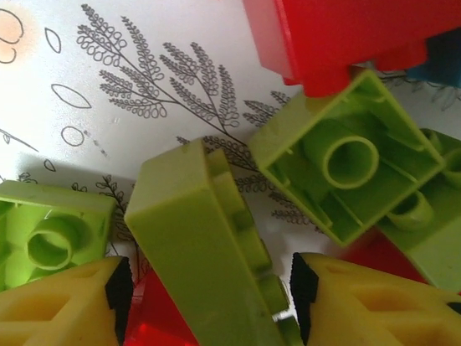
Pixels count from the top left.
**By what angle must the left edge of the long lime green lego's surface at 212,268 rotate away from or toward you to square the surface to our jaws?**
turn it toward me by 1°

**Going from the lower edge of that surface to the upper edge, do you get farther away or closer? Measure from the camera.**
closer

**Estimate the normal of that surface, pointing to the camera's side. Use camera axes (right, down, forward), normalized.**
x=0.06, y=0.41, z=-0.91

